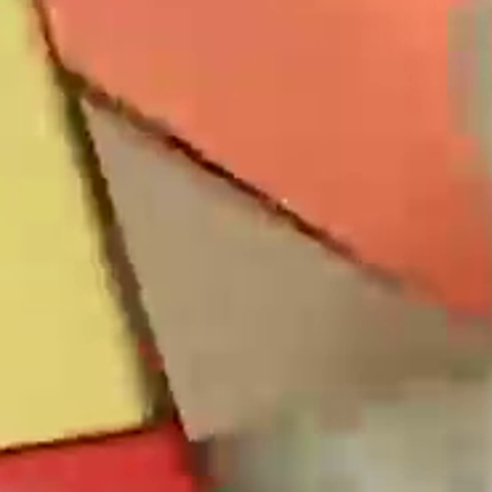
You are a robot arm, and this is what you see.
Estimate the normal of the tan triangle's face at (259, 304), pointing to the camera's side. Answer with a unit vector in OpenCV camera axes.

(-0.07, 0.30, -0.95)

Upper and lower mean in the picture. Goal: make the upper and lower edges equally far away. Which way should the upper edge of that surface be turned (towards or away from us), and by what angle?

Turn it away from us by 20 deg.

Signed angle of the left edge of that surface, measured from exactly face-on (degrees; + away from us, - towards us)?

4

